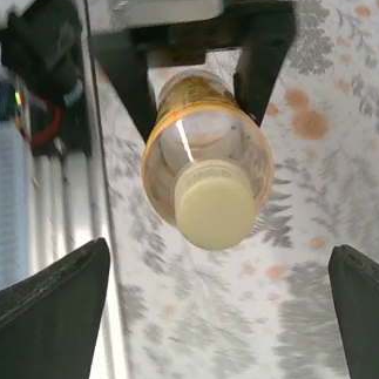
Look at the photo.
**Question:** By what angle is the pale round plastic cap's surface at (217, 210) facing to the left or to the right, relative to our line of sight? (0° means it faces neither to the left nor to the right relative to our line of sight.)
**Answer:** 4° right.

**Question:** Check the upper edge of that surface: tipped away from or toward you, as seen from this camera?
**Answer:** Toward.

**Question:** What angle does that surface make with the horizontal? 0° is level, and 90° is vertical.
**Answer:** 40°.

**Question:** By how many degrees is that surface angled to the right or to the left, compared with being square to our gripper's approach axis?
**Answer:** 6° right.

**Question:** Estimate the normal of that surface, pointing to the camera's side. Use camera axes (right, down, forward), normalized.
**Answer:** (0.01, 0.25, -0.97)

